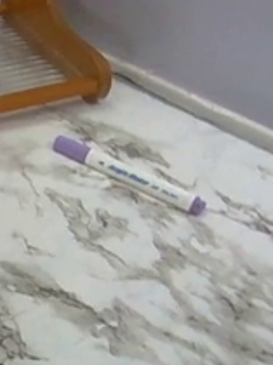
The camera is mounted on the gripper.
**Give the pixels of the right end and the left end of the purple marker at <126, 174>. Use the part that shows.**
<203, 210> and <55, 140>

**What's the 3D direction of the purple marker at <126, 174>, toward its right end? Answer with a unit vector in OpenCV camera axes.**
[0.84, 0.44, -0.32]

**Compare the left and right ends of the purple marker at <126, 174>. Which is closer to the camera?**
right

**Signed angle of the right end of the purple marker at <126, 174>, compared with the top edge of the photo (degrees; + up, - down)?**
-25

